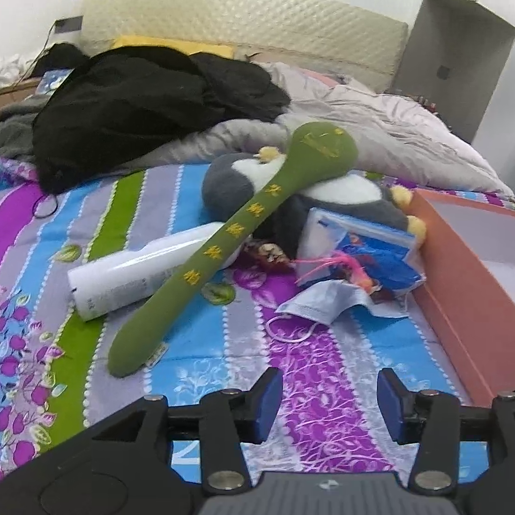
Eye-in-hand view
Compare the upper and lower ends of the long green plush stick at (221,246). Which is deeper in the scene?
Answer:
The upper end.
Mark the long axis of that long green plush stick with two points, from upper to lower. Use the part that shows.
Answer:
(343,128) and (113,375)
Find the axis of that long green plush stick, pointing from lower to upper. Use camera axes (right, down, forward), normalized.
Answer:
x=0.58, y=-0.67, z=0.47
